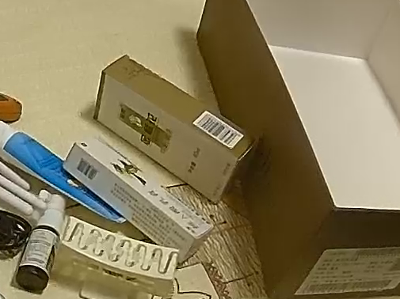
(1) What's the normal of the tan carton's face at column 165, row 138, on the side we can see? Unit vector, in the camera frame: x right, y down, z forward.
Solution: (-0.50, 0.49, -0.72)
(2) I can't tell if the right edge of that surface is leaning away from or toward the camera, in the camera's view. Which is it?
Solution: Toward the camera.
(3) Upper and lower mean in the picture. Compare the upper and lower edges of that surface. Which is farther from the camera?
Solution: The lower edge.
